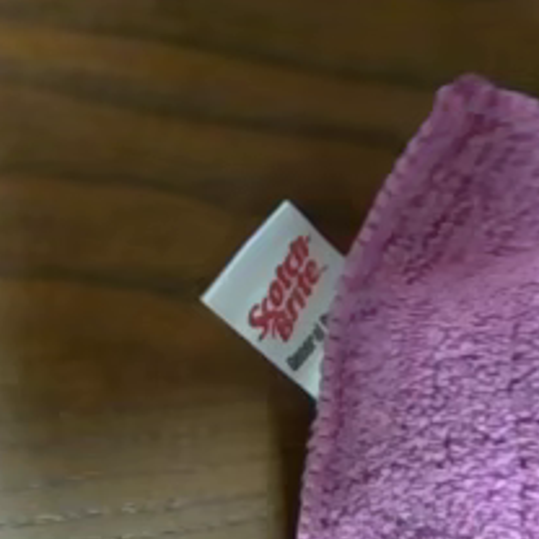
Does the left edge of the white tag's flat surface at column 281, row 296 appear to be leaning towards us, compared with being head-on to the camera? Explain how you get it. Normal (right, down, forward): (0.20, -0.02, -0.98)
Result: yes
